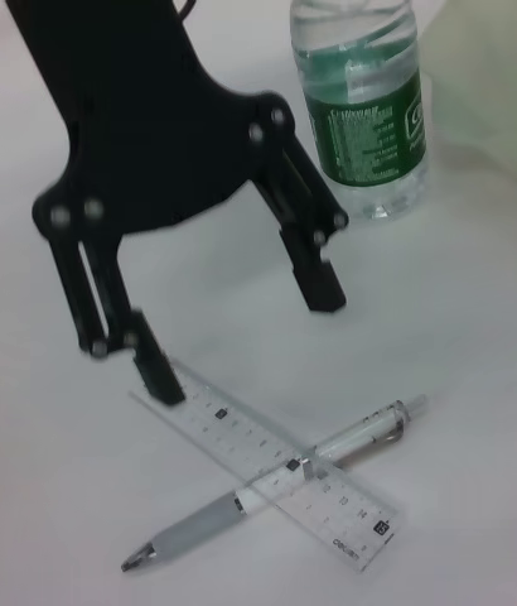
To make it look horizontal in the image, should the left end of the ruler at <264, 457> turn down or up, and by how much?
Turn it 37 degrees down.
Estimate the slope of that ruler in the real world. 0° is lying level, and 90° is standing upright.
1 degree.
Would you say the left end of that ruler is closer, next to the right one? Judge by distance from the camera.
No.
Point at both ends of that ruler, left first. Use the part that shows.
<148, 371> and <385, 548>
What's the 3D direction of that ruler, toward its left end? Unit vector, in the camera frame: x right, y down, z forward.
x=-0.69, y=-0.40, z=0.61
